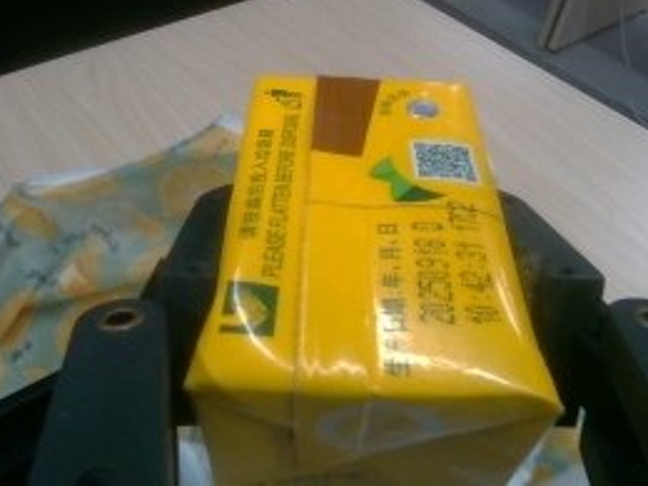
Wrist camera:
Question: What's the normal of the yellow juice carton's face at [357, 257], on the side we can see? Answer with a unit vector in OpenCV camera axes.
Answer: [0.04, -0.60, -0.80]

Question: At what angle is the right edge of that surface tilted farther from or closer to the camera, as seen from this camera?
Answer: 6° farther from the camera.

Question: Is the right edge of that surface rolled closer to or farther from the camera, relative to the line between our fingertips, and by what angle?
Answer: 0°.

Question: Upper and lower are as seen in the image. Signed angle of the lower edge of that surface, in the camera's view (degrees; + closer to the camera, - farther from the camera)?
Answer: 36

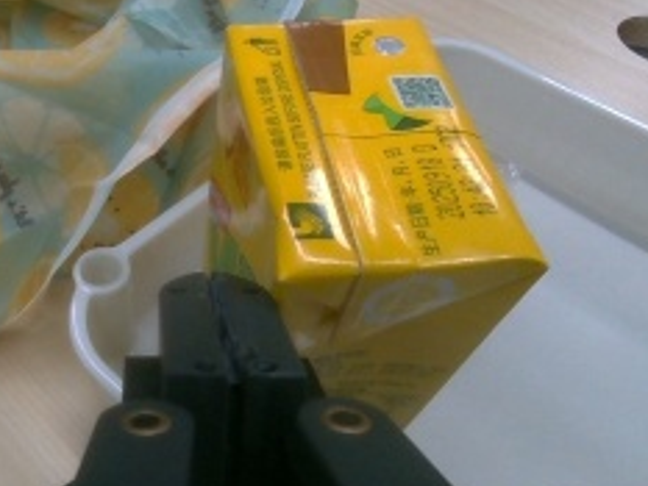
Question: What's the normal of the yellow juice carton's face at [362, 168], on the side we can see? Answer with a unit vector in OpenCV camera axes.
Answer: [0.17, -0.51, -0.84]

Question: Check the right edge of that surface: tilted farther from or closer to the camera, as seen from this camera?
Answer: Farther from the camera.

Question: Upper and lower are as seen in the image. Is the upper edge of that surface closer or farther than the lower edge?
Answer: Farther.

